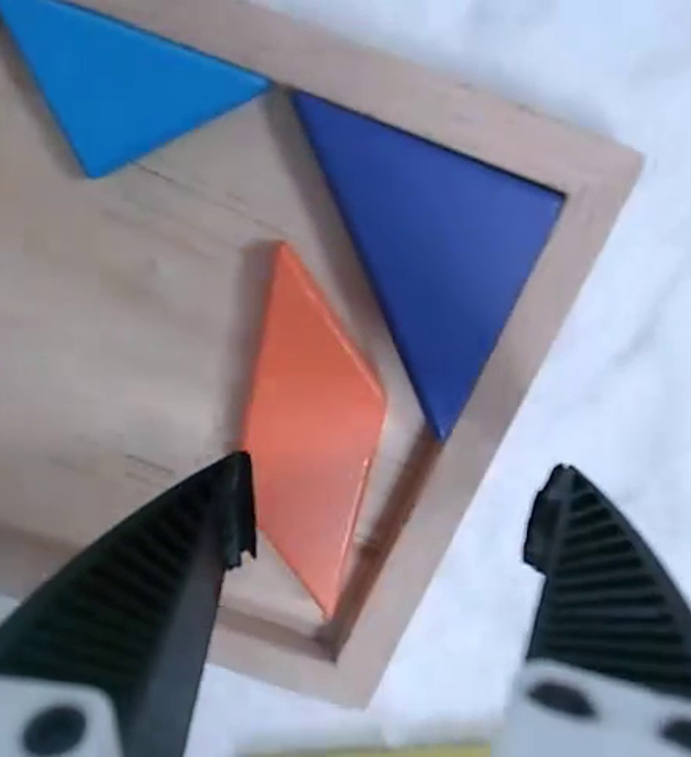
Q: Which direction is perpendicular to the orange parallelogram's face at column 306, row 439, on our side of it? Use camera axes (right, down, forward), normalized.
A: [0.02, 0.29, -0.96]
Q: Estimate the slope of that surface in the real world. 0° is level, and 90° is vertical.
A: 2°.
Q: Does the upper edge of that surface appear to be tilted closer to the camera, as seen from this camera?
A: Yep.
